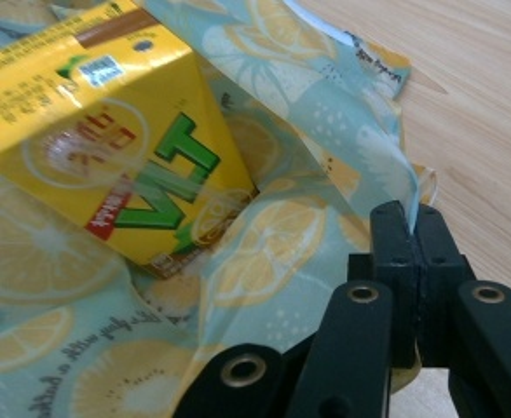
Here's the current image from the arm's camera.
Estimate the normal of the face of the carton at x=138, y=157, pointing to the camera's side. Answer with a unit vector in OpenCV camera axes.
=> [0.58, 0.64, -0.51]
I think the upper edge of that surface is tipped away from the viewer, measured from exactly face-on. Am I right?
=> nope
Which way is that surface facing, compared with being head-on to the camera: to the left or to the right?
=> to the right
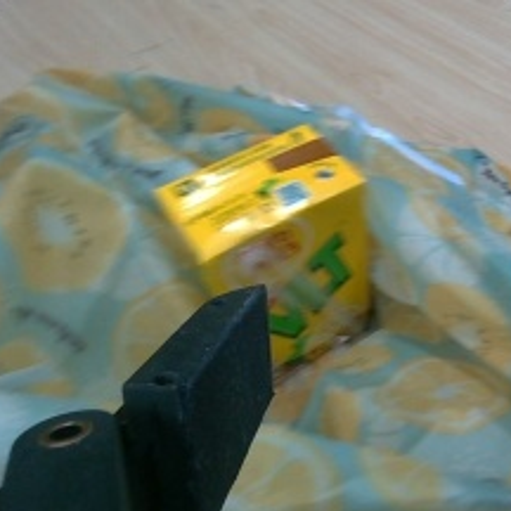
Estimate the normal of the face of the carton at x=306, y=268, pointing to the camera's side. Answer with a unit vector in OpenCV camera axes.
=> [0.47, 0.63, -0.62]
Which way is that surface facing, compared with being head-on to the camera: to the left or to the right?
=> to the right
